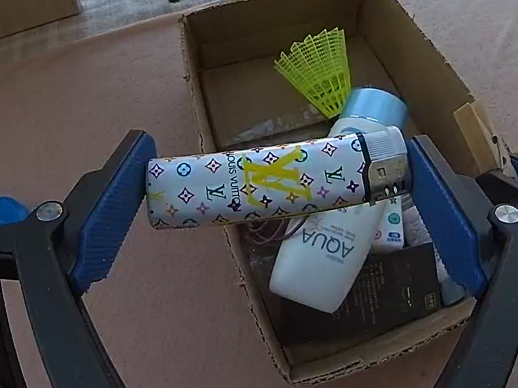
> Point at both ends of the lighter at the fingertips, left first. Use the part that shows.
<145, 199> and <407, 156>
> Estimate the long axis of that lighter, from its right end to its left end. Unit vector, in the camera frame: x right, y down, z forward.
x=-0.99, y=0.16, z=0.00
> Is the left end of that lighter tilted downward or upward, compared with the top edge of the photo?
down
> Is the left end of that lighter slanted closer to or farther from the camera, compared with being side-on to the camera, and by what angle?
closer by 4°
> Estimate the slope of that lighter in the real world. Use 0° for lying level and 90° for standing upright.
0°
